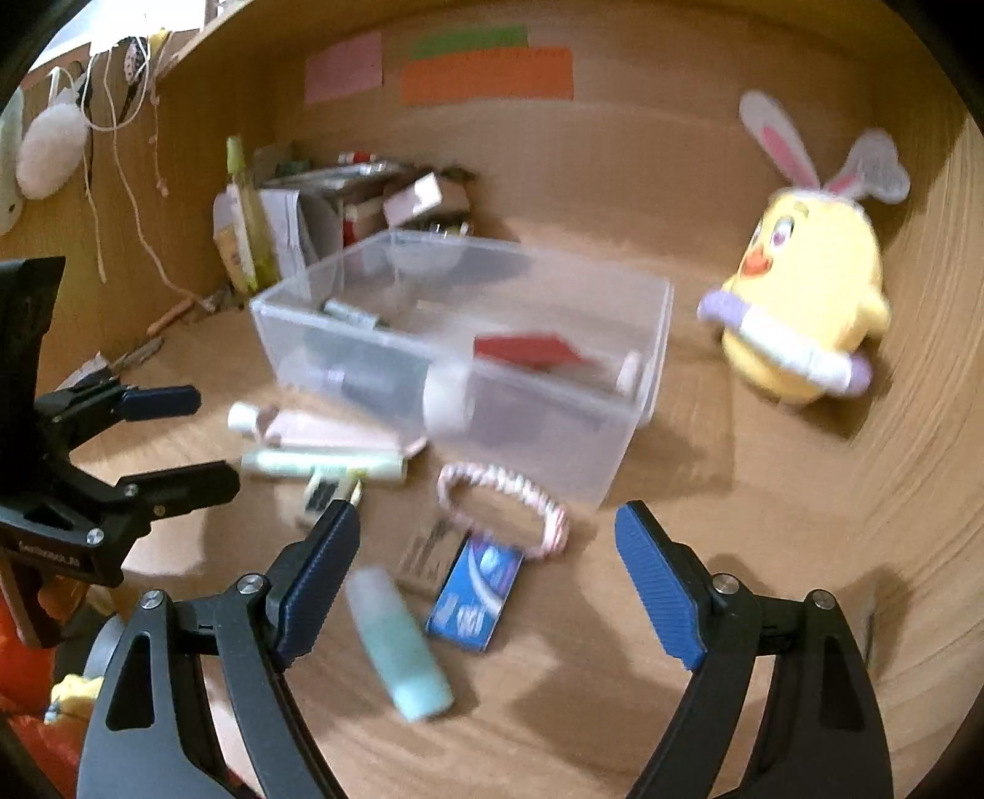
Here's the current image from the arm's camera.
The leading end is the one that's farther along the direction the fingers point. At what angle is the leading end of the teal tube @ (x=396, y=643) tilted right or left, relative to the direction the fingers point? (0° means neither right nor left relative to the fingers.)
32° left

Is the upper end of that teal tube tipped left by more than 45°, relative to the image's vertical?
nope

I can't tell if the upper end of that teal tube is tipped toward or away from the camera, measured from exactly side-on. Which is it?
away

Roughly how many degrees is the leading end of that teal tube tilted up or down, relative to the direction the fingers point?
28° up

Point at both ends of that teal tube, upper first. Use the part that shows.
(x=362, y=567) and (x=435, y=717)

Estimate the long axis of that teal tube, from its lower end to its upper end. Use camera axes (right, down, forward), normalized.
(-0.50, -0.57, 0.65)

